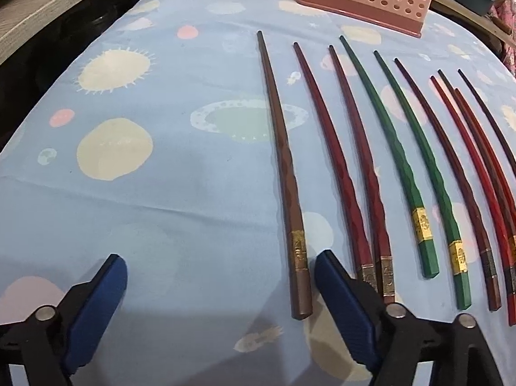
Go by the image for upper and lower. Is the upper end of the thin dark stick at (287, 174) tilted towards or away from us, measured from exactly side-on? away
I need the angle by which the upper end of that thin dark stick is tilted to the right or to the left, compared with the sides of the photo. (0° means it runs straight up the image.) left by 9°
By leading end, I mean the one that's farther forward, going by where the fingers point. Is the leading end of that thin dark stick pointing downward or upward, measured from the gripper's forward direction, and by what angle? up by 40°
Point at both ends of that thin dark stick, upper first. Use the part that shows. (258, 31) and (302, 319)
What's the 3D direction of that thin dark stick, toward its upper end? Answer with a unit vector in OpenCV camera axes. [-0.06, -0.85, 0.52]
